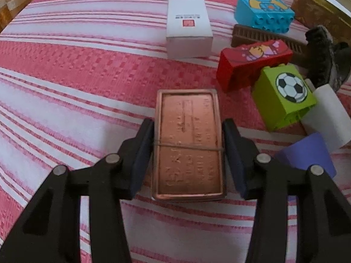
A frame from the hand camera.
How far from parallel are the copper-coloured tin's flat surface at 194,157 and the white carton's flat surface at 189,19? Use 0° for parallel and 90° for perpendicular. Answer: 1°
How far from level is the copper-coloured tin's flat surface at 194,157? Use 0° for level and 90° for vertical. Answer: 2°
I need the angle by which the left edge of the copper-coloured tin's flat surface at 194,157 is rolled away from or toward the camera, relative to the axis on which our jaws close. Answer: away from the camera by 1°
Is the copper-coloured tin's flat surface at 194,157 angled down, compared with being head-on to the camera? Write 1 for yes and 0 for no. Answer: 0
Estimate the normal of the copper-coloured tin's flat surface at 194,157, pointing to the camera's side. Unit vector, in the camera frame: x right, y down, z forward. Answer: [-0.06, -0.34, -0.94]
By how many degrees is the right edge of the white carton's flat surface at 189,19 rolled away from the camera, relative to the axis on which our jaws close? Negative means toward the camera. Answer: -1
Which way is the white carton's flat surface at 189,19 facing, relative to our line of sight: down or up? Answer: up
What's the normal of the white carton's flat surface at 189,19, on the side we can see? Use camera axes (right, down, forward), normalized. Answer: [-0.05, -0.35, -0.94]
